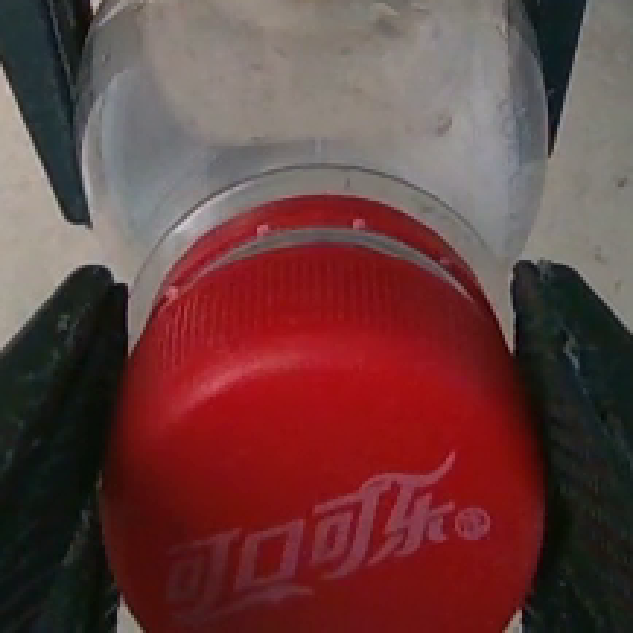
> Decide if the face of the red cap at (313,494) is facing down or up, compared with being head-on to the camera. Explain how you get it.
Normal (right, down, forward): x=0.04, y=0.51, z=-0.86
Result: Down.
